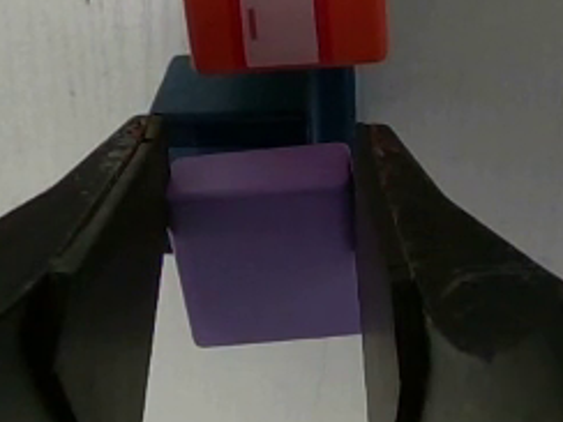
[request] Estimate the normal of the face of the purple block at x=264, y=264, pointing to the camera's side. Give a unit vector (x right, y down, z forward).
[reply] x=-0.02, y=0.55, z=-0.83
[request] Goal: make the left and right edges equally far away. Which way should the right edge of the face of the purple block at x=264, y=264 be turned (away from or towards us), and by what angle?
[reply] turn it away from us by 2°
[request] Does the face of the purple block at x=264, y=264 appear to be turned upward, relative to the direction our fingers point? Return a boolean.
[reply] true
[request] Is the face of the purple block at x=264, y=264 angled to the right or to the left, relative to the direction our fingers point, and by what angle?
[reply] 0°
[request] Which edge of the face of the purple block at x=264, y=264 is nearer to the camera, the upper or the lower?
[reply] upper
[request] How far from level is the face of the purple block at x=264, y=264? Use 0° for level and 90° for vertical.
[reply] 3°
